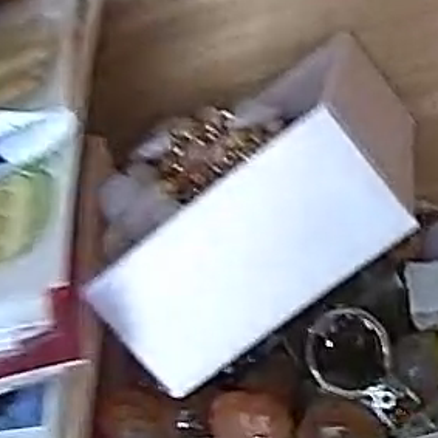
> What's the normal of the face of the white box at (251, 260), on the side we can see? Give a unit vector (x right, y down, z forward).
(-0.11, 0.46, -0.88)
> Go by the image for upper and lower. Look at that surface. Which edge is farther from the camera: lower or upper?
the lower edge
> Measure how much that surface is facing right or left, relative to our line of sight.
left by 5 degrees
